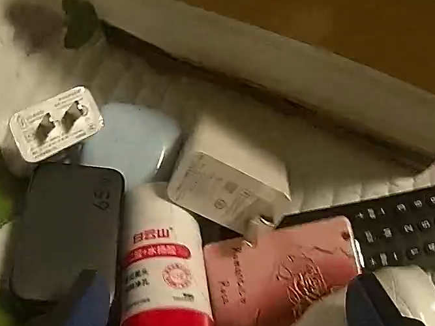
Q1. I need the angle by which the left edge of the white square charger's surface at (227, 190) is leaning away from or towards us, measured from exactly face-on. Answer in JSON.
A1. {"direction": "away", "degrees": 4}

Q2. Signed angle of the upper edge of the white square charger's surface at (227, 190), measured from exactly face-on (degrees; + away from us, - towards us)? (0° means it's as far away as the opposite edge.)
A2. -27

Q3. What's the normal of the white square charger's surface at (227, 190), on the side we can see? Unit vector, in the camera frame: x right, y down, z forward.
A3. [-0.08, 0.39, -0.92]

